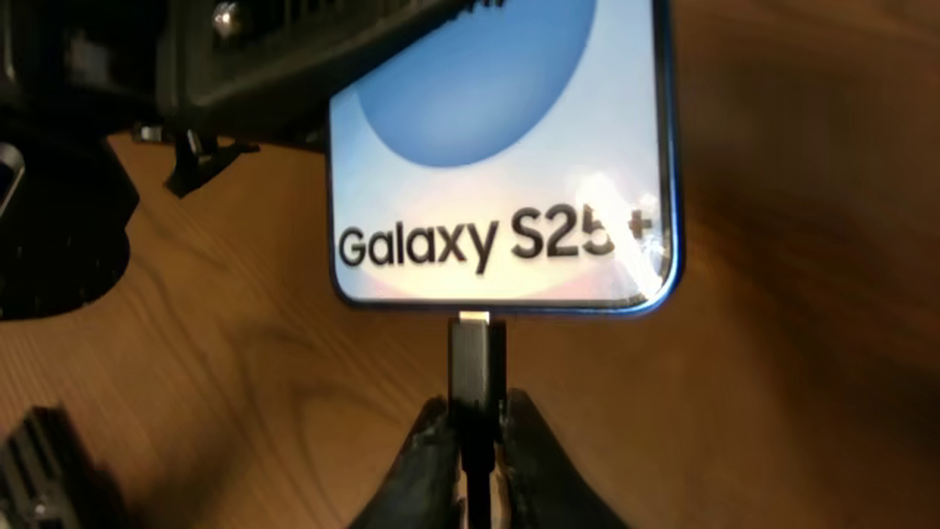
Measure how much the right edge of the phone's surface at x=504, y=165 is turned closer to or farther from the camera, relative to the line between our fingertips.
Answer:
closer to the camera by 26 degrees
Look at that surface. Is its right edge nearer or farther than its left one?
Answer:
nearer
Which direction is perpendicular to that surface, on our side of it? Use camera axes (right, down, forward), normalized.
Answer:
[-0.44, 0.00, -0.90]
